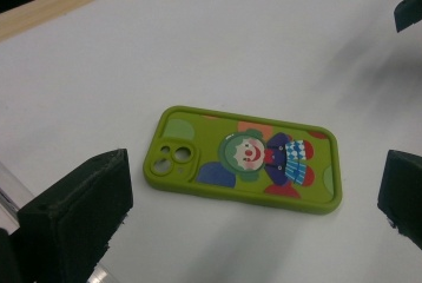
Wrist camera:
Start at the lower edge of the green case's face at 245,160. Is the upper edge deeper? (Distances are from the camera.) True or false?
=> True
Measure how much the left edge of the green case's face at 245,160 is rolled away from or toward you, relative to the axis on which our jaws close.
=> 4 degrees toward
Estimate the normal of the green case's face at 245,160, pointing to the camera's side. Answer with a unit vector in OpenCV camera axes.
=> [0.00, -0.55, -0.84]
